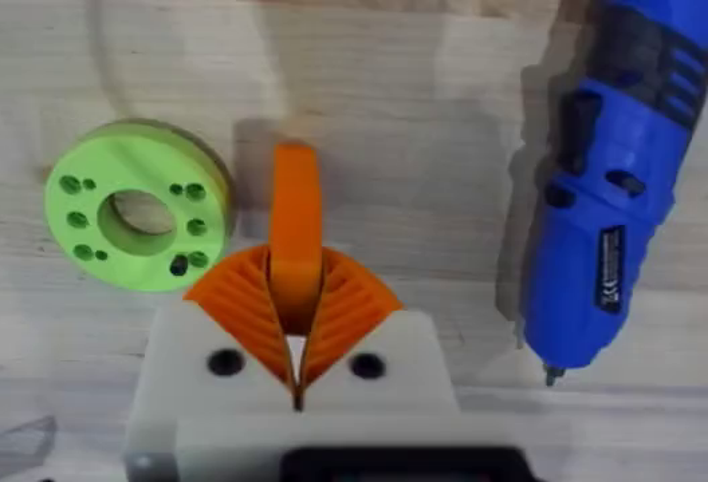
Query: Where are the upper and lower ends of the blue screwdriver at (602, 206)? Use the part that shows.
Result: (669, 0) and (545, 384)
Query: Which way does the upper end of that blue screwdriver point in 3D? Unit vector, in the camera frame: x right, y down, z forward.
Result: x=0.03, y=-0.86, z=-0.52
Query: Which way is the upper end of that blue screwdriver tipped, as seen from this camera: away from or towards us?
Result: Towards
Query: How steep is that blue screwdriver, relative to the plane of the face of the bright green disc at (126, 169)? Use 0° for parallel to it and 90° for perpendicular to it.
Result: 2 degrees
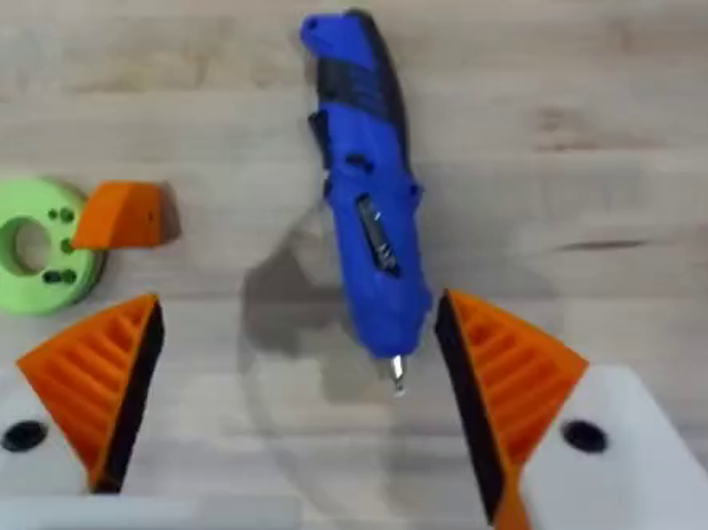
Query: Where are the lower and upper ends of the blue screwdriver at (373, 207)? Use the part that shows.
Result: (398, 395) and (346, 8)
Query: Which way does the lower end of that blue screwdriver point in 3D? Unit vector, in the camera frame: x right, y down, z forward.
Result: x=0.13, y=0.99, z=-0.01
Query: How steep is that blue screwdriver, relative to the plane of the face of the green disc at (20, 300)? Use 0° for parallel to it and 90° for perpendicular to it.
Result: 3 degrees
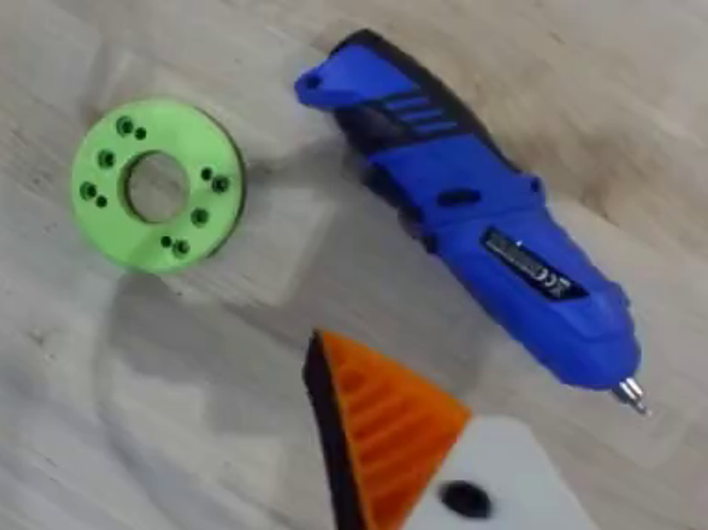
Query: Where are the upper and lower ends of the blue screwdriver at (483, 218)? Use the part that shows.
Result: (344, 39) and (637, 417)
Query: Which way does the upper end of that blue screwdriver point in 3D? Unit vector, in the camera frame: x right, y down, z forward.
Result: x=-0.59, y=-0.80, z=-0.12
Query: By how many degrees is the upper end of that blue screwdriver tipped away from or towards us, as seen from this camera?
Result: Towards by 10 degrees
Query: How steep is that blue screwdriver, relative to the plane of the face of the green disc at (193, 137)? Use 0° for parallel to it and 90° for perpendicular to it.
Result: 2 degrees
